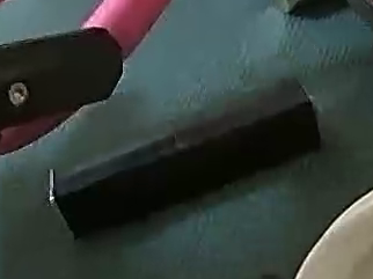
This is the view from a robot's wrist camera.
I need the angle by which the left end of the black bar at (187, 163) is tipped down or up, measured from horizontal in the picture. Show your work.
Ends: left (59, 220); right (317, 107)
Result: Down by 24°.
